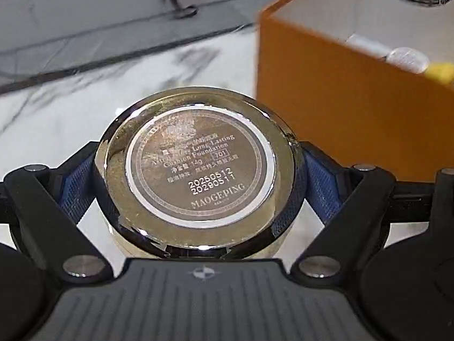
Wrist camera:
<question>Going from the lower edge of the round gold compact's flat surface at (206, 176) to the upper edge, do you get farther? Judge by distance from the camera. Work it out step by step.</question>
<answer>Normal (right, down, forward): x=0.07, y=-0.50, z=-0.86
Result: yes</answer>
